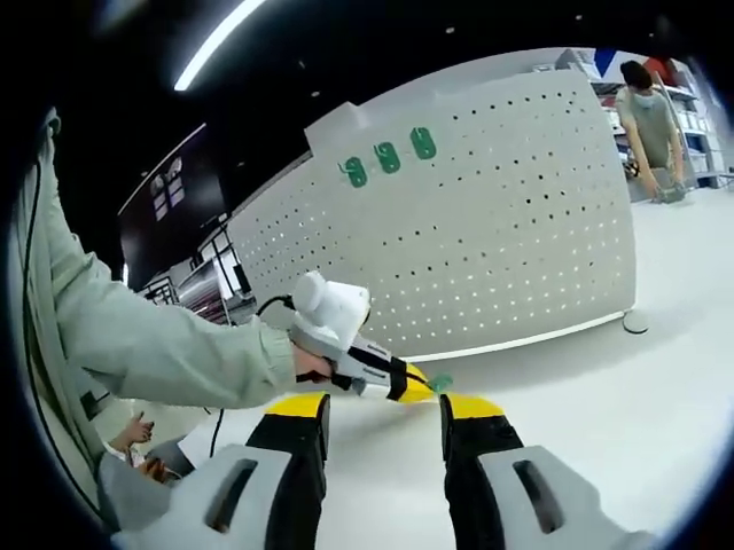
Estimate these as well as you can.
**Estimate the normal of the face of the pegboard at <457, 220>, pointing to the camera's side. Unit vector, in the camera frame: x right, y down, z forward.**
[-0.40, 0.34, -0.85]

